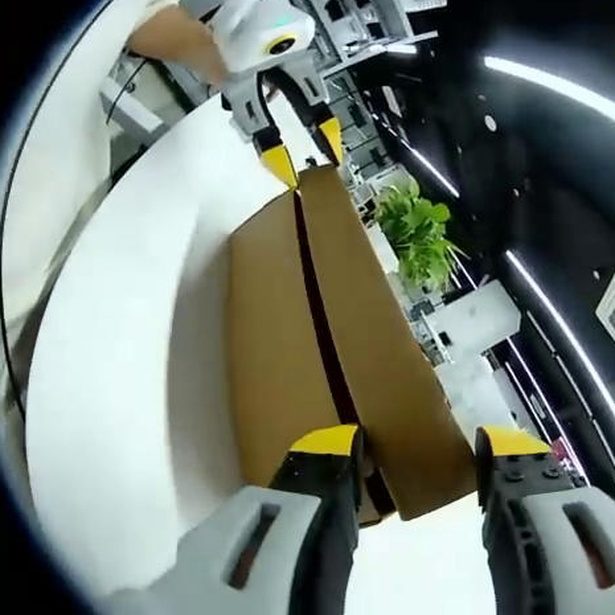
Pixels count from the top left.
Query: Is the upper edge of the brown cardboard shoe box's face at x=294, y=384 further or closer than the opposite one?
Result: Further
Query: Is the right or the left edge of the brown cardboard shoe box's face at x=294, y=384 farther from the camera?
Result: The left edge
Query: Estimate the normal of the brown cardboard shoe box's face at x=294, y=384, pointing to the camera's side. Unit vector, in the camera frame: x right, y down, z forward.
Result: (-0.65, -0.40, -0.65)
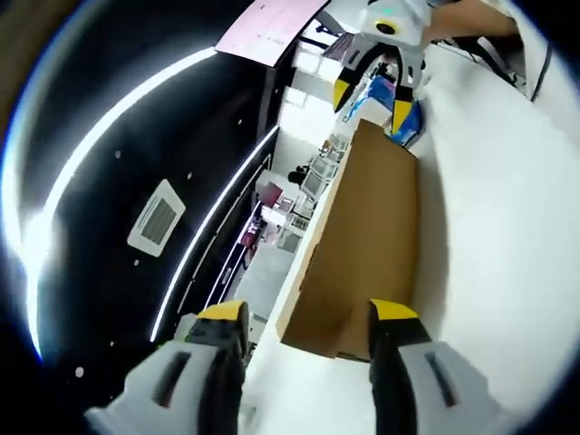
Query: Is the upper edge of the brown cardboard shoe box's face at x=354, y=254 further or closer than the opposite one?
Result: Further
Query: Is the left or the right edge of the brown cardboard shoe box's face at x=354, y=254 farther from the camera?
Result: The right edge
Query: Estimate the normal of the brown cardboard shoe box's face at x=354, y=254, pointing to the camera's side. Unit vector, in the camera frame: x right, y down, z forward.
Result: (0.28, -0.37, -0.88)
